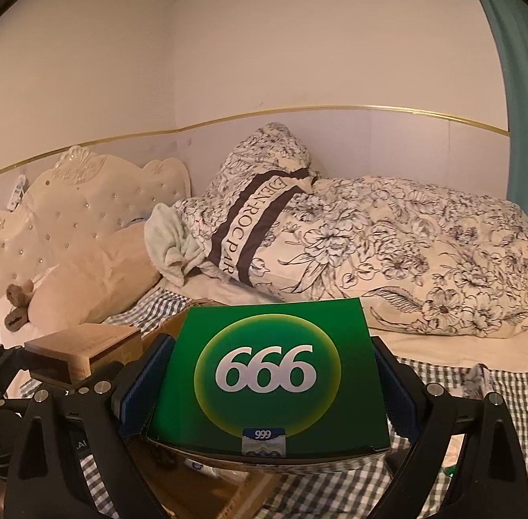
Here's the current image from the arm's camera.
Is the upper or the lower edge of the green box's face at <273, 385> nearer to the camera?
Lower.
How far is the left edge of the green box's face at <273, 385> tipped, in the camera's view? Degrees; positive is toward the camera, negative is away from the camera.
-8
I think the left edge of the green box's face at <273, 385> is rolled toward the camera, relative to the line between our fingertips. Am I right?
Nope.
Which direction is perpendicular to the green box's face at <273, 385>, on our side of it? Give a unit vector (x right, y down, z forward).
(-0.15, -0.78, -0.61)
